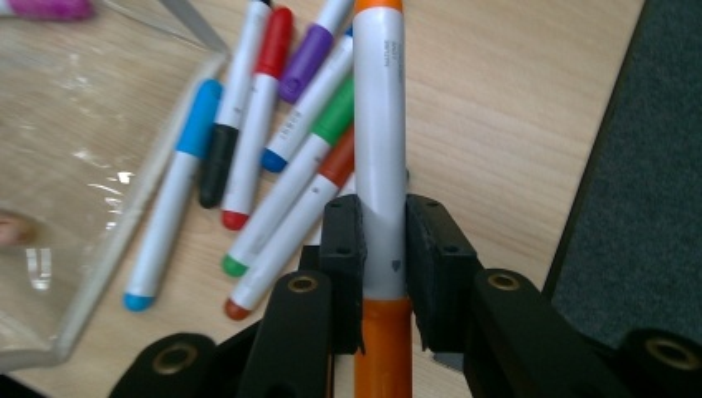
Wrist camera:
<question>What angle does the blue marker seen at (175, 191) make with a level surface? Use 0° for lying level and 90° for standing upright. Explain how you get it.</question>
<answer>Ends: upper (214, 80); lower (134, 311)
Axis, lower to upper (right, down, forward): x=0.28, y=-0.95, z=0.10
Up: x=-0.04, y=-0.17, z=-0.99
Result: 3 deg</answer>
